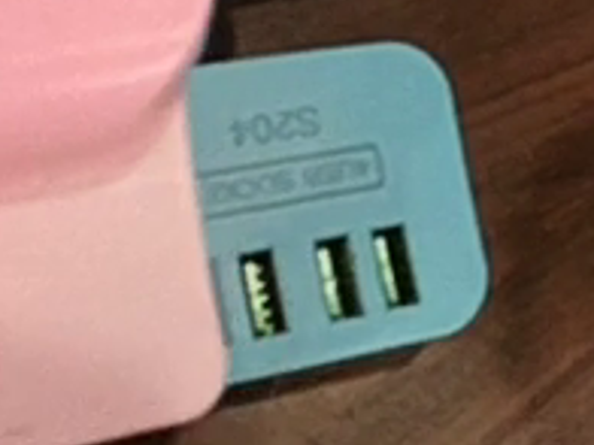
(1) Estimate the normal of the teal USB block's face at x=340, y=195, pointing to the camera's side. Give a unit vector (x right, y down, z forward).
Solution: (0.12, -0.16, -0.98)
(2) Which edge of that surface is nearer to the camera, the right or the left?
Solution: the left edge
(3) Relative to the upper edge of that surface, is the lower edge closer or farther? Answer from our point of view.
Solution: closer
